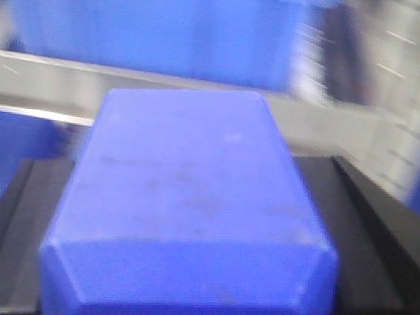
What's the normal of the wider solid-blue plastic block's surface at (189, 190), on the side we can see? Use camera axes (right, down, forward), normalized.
[0.04, -0.83, -0.55]
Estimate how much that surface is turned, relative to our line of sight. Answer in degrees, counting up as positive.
53
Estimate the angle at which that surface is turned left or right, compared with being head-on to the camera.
Right by 2°
